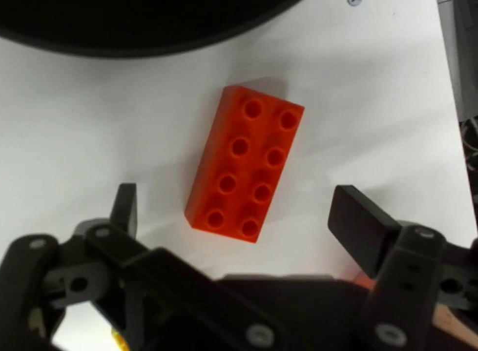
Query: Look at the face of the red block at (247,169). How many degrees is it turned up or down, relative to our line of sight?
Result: down by 11 deg
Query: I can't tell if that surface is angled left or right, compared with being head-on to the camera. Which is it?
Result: right
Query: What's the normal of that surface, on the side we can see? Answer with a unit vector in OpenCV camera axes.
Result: x=0.30, y=0.19, z=-0.93
